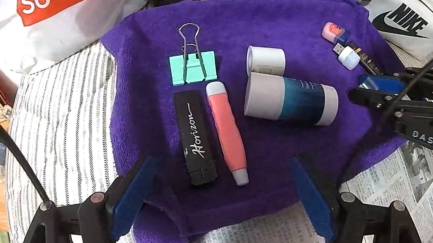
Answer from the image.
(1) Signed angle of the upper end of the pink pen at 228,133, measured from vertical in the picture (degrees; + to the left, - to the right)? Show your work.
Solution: Ends: upper 213,81; lower 243,185
Result: 16
